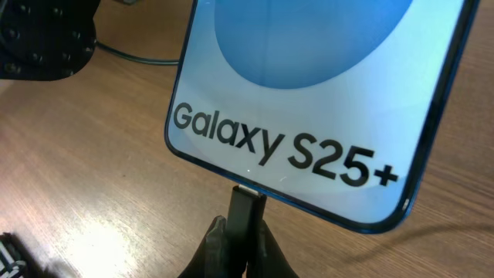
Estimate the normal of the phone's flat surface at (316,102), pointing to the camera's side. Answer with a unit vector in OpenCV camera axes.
[-0.48, -0.08, -0.87]

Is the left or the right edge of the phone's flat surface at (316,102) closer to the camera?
Right

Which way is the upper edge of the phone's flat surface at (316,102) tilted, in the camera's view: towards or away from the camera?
Away

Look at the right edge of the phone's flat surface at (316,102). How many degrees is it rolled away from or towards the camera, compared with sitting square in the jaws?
Towards by 29 degrees

